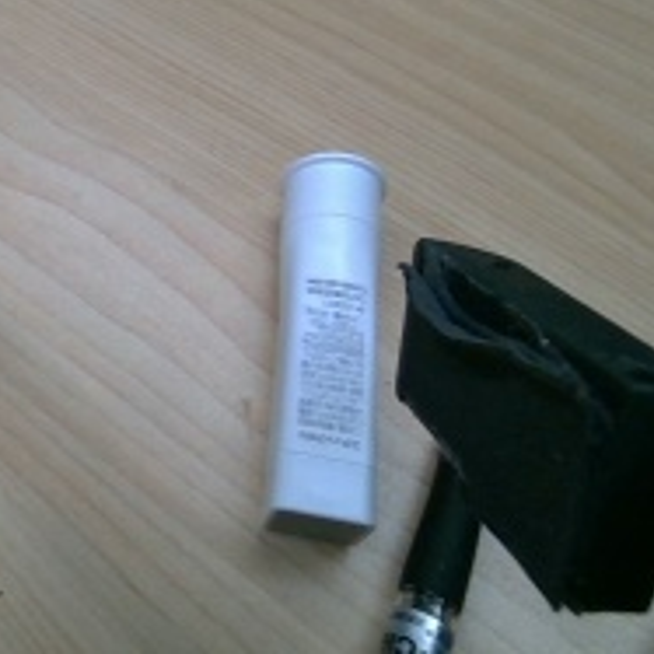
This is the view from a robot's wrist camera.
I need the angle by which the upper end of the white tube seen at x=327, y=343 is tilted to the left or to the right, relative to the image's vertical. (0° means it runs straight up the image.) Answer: 2 deg right
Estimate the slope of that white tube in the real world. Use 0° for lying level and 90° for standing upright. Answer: 3 deg
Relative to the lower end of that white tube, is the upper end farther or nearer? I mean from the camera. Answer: farther
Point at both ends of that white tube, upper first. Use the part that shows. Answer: x=332, y=155 and x=321, y=542
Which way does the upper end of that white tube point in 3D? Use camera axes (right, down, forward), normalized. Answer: x=0.04, y=-0.89, z=0.46
